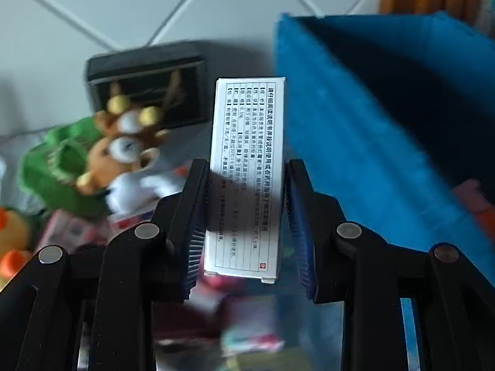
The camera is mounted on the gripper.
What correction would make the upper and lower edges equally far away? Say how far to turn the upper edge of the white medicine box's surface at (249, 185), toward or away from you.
turn it 2 deg toward me
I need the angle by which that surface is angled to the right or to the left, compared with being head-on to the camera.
11 deg to the left
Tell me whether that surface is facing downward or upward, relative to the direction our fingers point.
upward
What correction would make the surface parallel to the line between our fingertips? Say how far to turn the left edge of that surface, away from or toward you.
turn it 12 deg toward me
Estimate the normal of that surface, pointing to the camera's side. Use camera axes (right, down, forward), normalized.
(-0.20, -0.03, -0.98)
